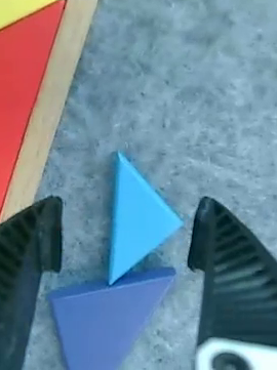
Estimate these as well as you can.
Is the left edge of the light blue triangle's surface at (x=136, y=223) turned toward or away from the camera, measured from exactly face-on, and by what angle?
Toward by 6°.

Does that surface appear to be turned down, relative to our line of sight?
Yep.

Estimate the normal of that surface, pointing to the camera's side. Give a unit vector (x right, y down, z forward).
[0.11, 0.21, -0.97]

